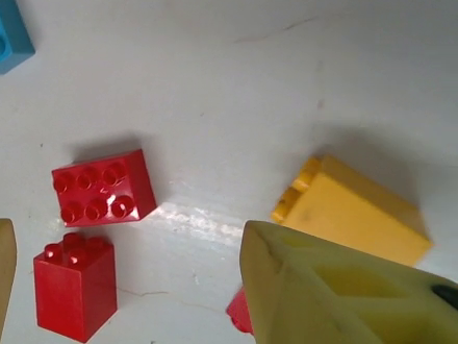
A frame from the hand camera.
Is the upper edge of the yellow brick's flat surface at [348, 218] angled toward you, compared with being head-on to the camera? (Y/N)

Y

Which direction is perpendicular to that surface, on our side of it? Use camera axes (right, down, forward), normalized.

(-0.29, 0.24, -0.93)

